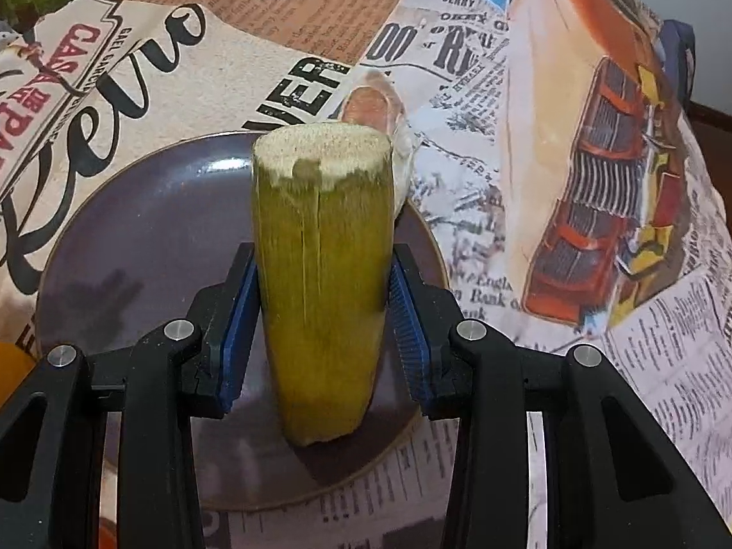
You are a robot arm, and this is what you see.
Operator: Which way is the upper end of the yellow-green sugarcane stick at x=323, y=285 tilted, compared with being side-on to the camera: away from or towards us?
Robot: Towards.
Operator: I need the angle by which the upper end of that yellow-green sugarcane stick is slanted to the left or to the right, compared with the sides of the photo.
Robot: 0 degrees.
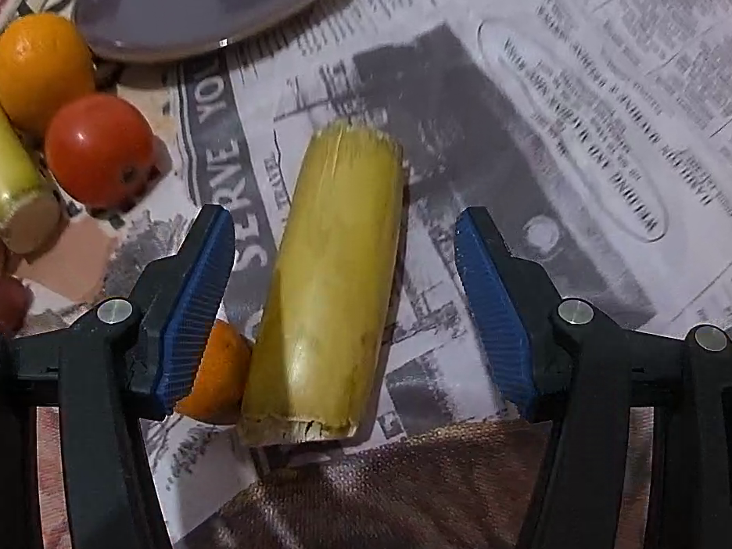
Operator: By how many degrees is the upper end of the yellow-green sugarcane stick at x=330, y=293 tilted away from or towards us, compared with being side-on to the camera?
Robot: 19 degrees away.
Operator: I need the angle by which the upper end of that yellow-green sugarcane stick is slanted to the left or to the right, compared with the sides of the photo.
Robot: 13 degrees right.
